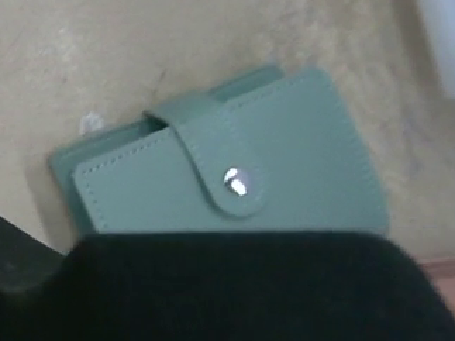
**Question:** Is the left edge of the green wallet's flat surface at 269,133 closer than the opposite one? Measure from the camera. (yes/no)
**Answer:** Yes

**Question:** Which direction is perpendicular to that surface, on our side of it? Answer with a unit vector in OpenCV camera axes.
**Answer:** [0.51, 0.04, -0.86]

